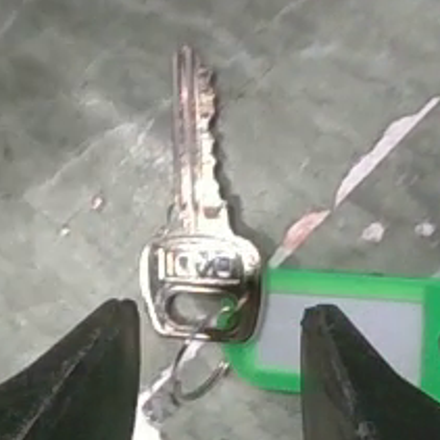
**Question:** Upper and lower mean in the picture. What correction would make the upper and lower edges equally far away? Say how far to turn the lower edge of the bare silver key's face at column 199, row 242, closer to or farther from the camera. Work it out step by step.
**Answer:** Normal (right, down, forward): x=-0.32, y=0.15, z=-0.94
Result: Turn it closer to the camera by 10 degrees

